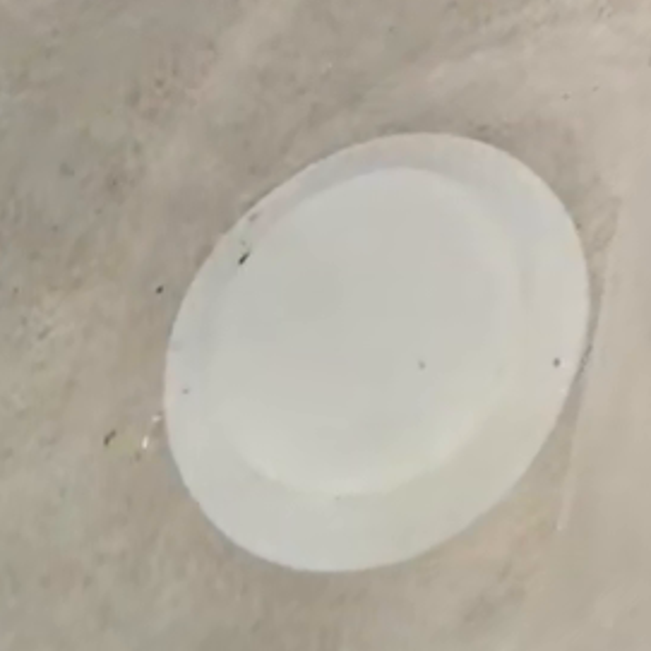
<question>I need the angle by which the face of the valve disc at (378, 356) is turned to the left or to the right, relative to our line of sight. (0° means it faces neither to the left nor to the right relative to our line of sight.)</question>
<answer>Left by 6°.</answer>
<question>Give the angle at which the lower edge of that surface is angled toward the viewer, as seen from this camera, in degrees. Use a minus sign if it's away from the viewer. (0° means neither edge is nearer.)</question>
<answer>11</answer>
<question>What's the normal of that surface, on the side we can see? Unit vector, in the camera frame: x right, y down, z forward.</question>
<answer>[-0.14, -0.21, -0.97]</answer>
